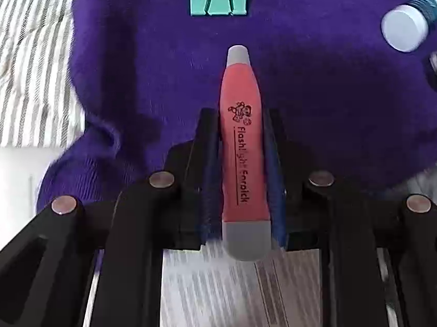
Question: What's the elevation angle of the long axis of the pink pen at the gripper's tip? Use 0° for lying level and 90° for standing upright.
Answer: 3°

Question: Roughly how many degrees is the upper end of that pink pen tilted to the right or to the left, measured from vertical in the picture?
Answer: 3° to the left

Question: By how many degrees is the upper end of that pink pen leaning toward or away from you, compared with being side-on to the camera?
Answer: 15° away from me

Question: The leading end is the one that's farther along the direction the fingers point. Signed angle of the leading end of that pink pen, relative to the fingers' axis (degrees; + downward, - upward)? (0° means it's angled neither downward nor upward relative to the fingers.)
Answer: -40

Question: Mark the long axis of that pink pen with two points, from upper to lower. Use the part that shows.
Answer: 236,45 and 249,260

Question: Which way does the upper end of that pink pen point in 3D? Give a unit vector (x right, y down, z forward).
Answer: x=-0.03, y=-0.98, z=0.20

